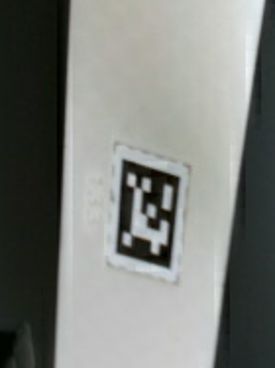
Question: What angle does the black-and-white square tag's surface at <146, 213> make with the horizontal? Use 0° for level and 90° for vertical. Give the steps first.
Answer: Normal (right, down, forward): [-0.07, 0.27, -0.96]
Up: [-0.08, 0.29, -0.95]
Result: 2 degrees

